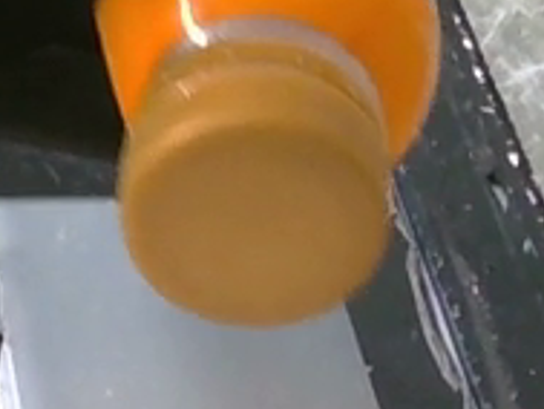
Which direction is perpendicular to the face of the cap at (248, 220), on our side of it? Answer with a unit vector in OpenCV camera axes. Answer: x=-0.03, y=0.49, z=-0.87
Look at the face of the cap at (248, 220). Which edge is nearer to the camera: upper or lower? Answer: upper
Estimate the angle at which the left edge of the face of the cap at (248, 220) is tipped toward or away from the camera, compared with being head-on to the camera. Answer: away by 3°
